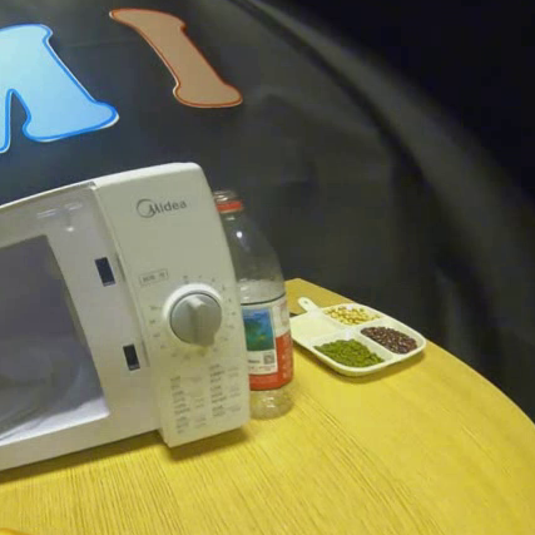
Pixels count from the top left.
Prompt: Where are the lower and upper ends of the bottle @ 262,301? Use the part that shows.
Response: 275,417 and 229,189

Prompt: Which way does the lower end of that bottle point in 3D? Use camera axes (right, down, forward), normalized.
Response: x=0.15, y=0.98, z=0.10

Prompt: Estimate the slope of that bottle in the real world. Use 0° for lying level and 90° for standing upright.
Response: 80°.

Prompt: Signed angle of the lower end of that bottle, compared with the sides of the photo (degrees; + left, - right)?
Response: -11

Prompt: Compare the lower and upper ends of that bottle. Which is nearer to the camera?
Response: The upper end.

